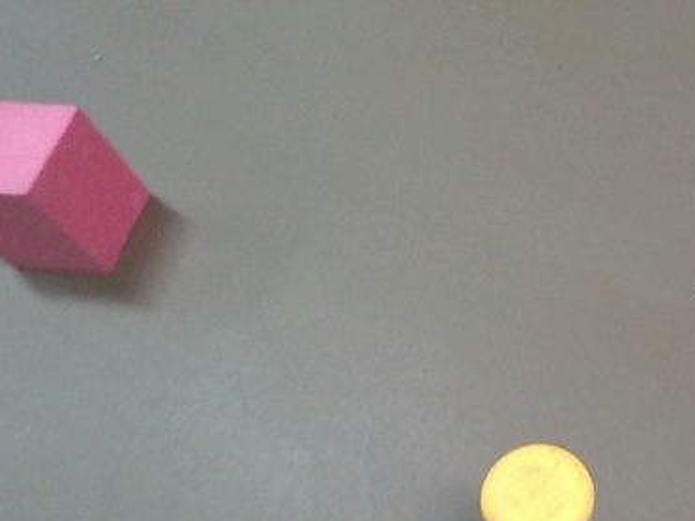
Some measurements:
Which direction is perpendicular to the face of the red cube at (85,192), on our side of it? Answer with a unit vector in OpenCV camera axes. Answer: x=0.87, y=-0.01, z=-0.49
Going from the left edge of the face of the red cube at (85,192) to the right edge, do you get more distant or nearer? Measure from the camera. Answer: More distant
